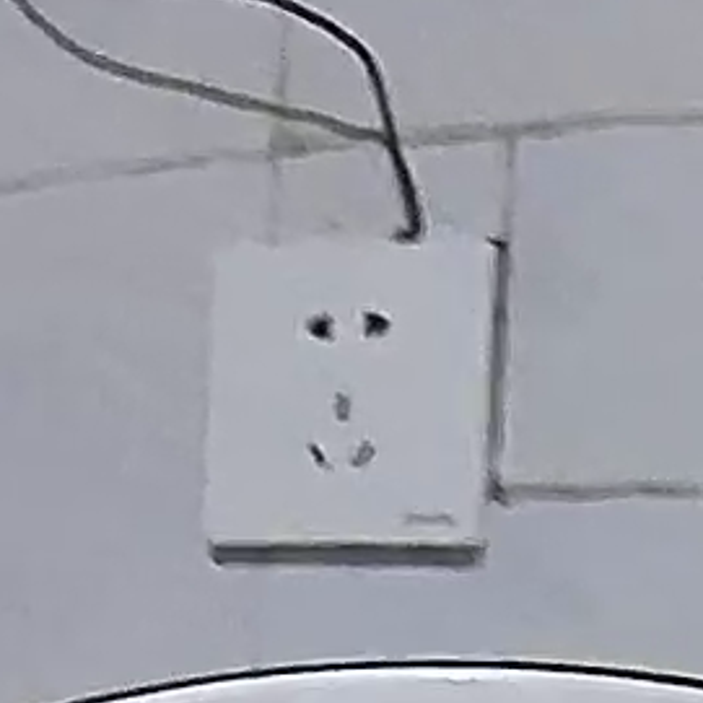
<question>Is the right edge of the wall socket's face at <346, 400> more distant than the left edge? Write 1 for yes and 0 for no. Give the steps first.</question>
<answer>Normal (right, down, forward): [-0.41, -0.18, -0.89]
Result: 0</answer>
